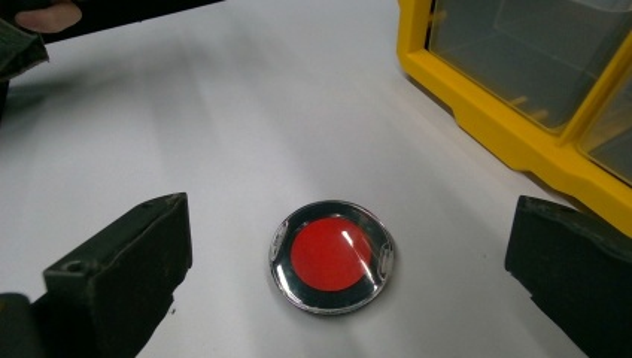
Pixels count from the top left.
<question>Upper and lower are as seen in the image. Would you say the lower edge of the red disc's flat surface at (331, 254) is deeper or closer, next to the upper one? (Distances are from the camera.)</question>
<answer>closer</answer>
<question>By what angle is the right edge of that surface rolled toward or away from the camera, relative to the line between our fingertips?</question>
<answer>7 degrees toward</answer>
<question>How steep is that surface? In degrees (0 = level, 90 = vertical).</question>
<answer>1 degree</answer>
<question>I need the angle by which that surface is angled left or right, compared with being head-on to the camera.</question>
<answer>4 degrees left</answer>
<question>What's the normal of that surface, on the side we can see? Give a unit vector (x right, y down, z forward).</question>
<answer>[-0.10, -0.64, -0.76]</answer>
